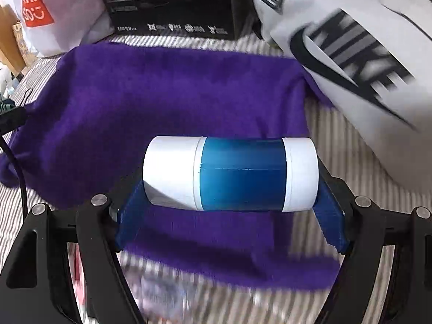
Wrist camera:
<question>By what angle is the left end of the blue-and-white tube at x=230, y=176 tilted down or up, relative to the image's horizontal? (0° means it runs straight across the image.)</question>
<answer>up by 3°</answer>
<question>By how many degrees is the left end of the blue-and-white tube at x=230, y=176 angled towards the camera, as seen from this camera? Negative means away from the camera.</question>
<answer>-3</answer>
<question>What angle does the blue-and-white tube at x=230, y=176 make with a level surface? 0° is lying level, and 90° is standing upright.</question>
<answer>3°</answer>
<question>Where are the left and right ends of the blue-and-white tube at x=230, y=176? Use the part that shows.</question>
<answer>x=143, y=167 and x=318, y=177</answer>
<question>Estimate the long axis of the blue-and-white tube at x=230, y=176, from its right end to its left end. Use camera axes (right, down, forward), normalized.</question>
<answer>(-0.99, -0.06, 0.11)</answer>
